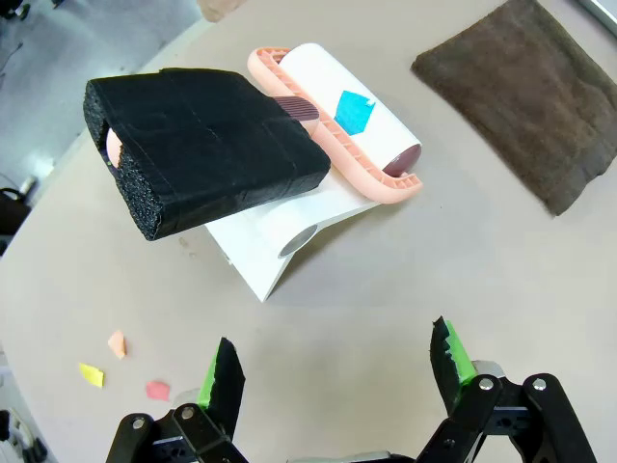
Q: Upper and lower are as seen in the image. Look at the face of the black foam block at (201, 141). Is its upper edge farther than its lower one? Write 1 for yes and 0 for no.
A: 1
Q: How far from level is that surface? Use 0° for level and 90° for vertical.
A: 47 degrees
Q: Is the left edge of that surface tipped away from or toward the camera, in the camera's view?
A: toward the camera
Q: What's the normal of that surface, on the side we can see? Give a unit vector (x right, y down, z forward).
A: (0.47, -0.54, -0.70)
